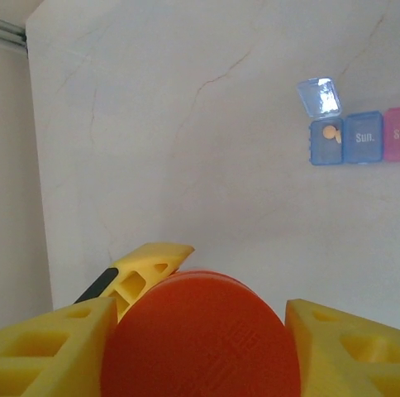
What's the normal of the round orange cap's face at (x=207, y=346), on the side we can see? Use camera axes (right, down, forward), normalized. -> [-0.02, -0.19, -0.98]
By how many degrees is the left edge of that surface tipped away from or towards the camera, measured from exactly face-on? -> 0 deg
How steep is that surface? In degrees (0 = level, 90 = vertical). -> 38 deg
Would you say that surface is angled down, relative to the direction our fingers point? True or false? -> false
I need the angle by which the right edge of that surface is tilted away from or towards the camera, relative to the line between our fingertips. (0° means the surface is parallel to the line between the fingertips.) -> 1 deg towards
